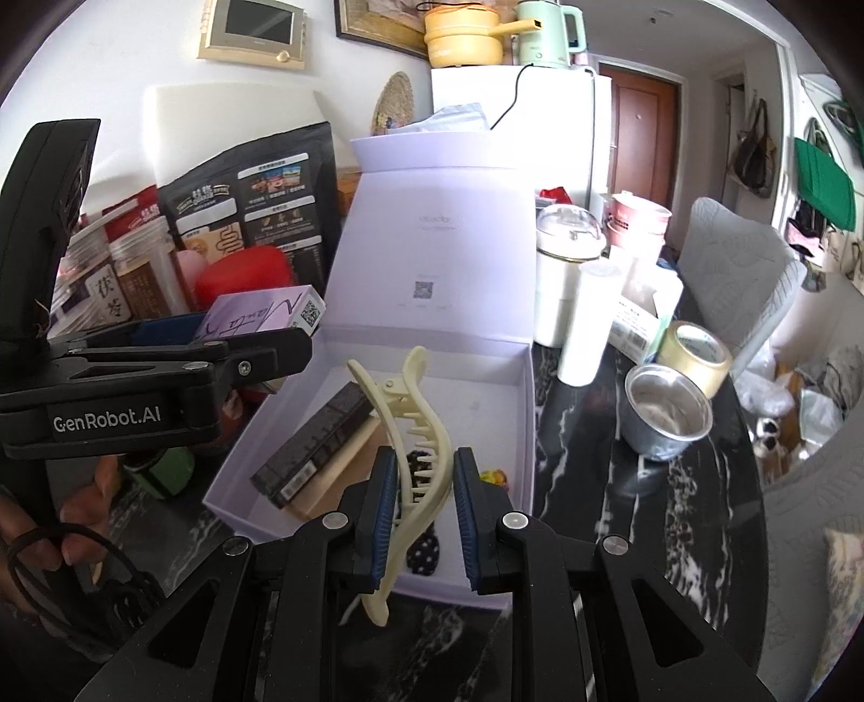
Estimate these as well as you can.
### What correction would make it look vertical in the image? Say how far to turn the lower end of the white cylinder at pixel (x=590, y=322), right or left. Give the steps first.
Ends: lower (x=573, y=386); upper (x=603, y=258)
Result: turn it 13 degrees right

